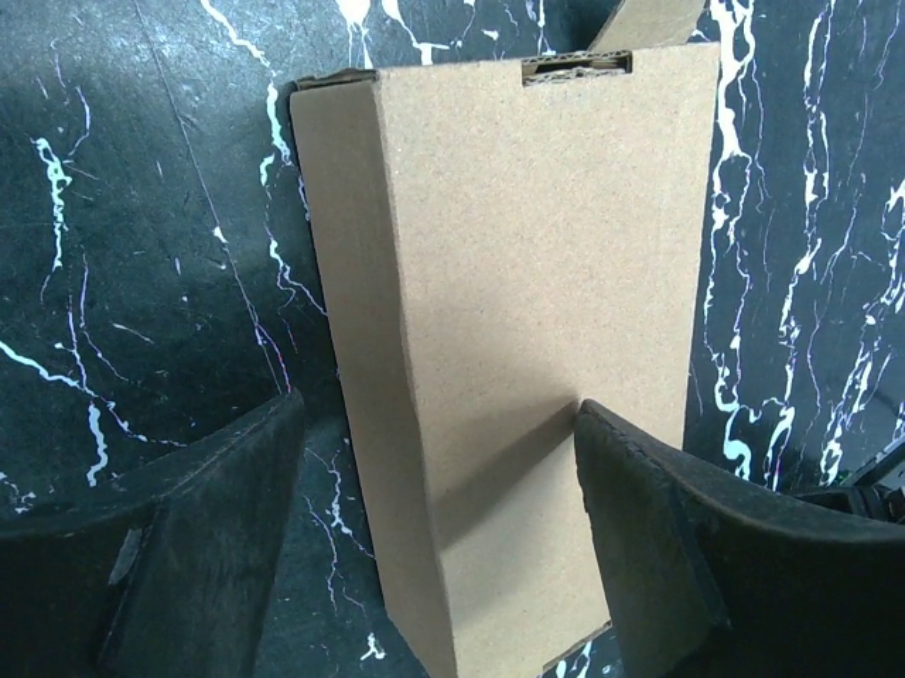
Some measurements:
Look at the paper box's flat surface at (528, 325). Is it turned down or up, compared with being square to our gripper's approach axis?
Up.
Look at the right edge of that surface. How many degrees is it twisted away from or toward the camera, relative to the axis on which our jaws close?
28 degrees away.
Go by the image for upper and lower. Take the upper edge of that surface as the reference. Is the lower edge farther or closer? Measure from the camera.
Farther.
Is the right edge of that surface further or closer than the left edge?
Further.
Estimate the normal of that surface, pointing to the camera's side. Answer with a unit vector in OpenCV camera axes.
(0.47, 0.33, -0.82)
